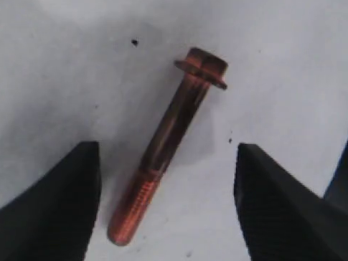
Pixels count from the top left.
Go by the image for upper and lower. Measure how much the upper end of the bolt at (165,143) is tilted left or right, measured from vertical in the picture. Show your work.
Ends: upper (211,53); lower (113,244)
Result: right by 27 deg
